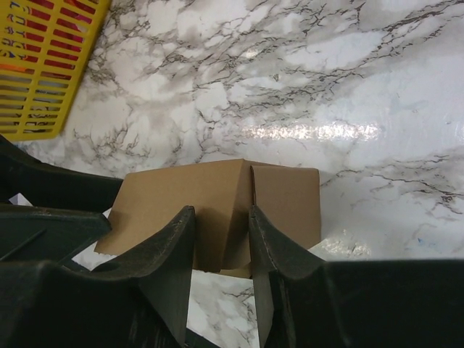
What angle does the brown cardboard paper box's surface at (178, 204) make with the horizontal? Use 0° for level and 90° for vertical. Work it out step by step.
Normal (right, down, forward): [-0.57, -0.41, -0.71]
Up: [-0.58, 0.02, -0.81]
Result: 26°
